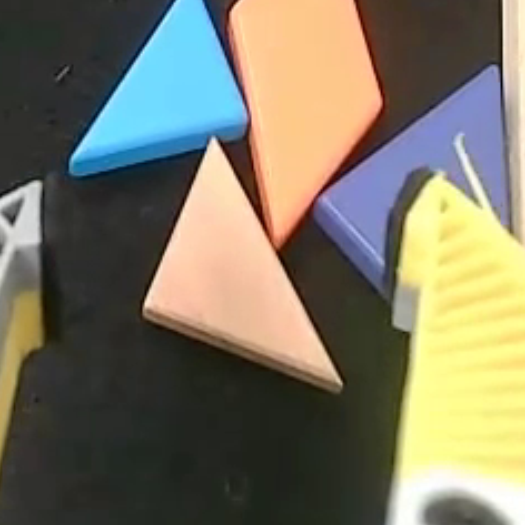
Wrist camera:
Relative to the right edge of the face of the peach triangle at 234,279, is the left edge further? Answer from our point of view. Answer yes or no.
No.
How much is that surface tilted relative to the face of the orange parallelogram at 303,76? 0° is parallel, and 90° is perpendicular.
3°.
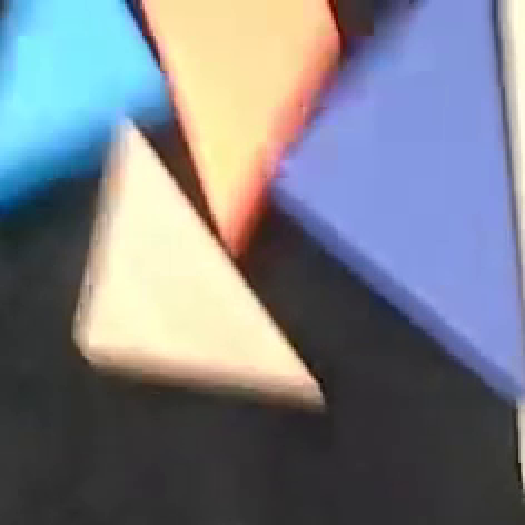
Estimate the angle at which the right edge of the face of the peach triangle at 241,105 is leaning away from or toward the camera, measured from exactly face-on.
Toward by 1°.
